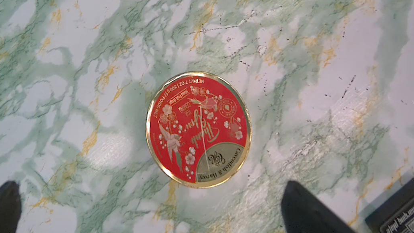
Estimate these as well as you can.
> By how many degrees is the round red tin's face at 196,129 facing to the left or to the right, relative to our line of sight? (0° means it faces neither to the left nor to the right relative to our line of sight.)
Right by 6°.
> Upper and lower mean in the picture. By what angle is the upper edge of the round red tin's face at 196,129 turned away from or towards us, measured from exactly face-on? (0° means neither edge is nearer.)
Towards by 5°.
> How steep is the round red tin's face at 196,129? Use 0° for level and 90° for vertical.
1°.
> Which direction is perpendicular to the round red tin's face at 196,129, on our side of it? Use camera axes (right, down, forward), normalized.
x=0.15, y=0.04, z=-0.99
